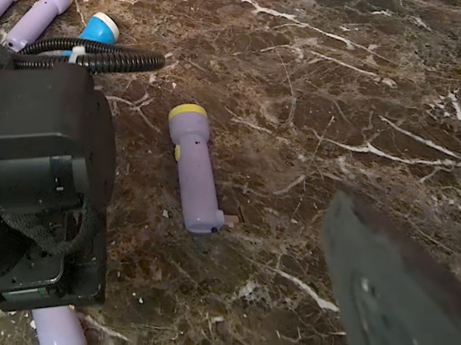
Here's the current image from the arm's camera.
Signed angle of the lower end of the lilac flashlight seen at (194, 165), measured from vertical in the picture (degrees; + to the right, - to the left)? 7
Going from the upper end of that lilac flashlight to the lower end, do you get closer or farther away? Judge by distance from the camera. closer
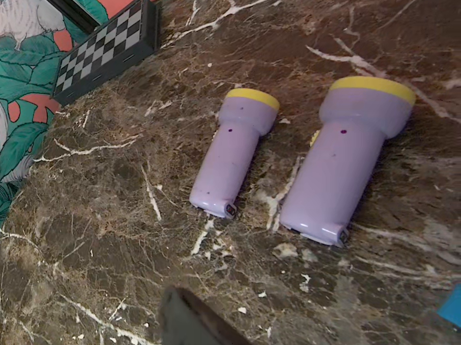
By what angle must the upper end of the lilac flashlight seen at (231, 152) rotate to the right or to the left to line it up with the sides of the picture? turn it 23° left
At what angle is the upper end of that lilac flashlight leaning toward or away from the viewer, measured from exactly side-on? 15° away
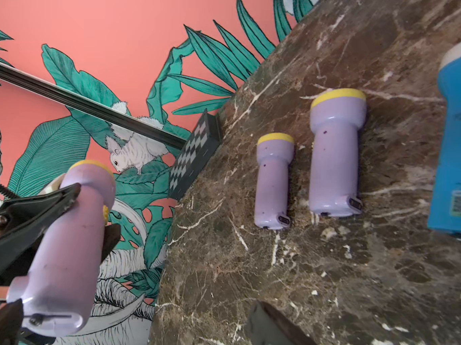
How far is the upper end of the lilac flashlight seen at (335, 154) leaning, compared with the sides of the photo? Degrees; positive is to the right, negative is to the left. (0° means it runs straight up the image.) 5
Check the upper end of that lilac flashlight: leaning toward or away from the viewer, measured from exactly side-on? away
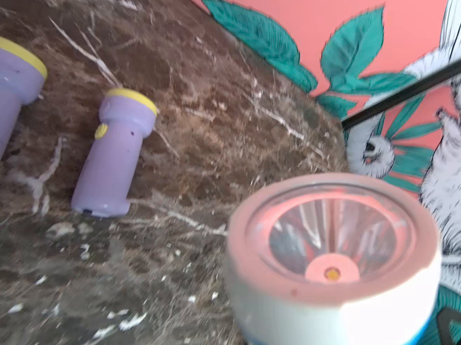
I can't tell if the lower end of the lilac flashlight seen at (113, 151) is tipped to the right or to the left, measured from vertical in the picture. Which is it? left
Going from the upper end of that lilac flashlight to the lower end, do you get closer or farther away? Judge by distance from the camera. closer
